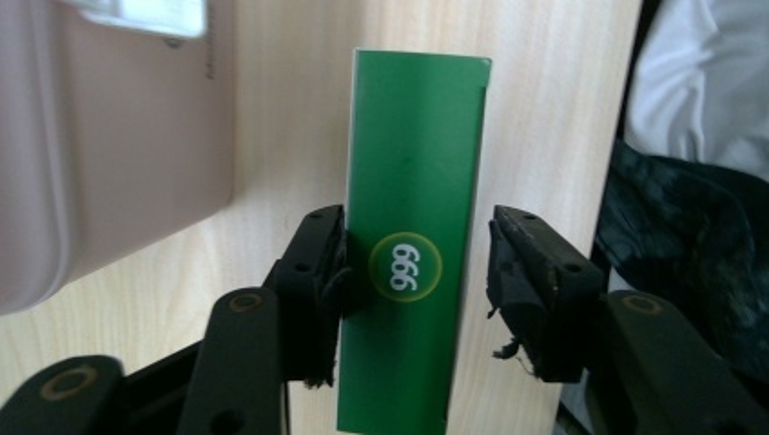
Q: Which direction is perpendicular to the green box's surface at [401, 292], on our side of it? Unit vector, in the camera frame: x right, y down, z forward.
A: [-0.09, 0.25, -0.96]
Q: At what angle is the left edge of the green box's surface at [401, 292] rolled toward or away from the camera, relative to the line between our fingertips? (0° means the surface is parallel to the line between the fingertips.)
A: 5 deg away from the camera
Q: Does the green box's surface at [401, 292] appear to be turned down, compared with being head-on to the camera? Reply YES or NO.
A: YES
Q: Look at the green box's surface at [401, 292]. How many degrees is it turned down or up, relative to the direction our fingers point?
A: 3 deg up
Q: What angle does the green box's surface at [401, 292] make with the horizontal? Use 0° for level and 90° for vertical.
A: 2 deg
